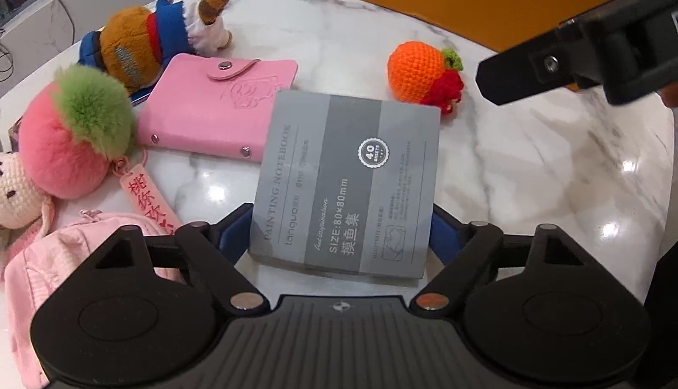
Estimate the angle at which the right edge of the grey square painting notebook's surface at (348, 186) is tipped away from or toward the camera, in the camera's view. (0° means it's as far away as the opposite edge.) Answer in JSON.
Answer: {"direction": "toward", "degrees": 3}
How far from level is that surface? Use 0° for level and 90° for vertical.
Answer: 25°
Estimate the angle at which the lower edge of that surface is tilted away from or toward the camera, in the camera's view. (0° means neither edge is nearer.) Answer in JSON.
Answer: {"direction": "toward", "degrees": 8}
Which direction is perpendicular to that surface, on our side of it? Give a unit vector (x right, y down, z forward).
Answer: (-0.08, -0.11, -0.99)
